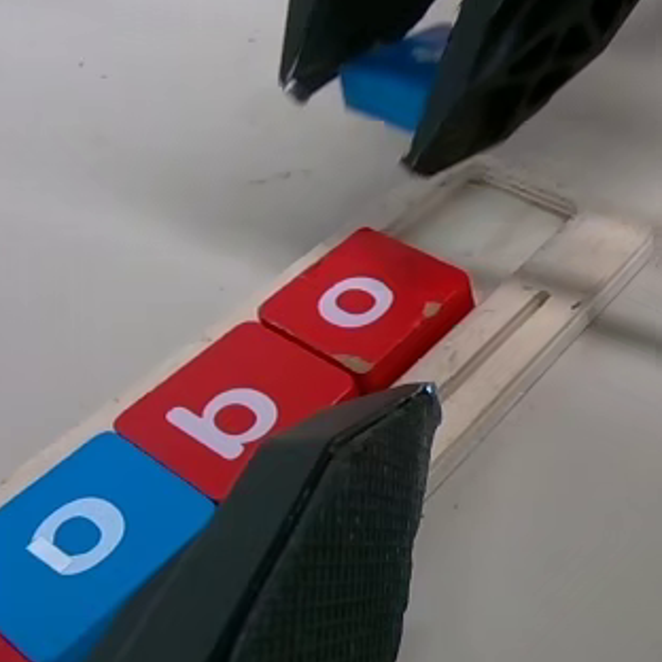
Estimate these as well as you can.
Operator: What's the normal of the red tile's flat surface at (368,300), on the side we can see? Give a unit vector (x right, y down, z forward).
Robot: (-0.22, -0.70, -0.68)
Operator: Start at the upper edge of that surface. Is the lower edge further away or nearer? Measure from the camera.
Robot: nearer
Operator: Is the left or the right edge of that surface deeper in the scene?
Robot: the left edge
